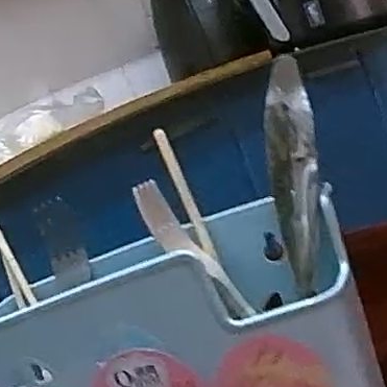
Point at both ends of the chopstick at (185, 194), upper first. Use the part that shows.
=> (157, 128) and (213, 260)
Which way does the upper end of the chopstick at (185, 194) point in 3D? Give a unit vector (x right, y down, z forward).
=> x=-0.39, y=-0.87, z=0.29
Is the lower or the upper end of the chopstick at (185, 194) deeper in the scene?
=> Upper
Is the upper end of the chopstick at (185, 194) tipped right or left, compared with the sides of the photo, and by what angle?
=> 23° left
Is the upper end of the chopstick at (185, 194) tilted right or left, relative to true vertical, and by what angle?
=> 0°
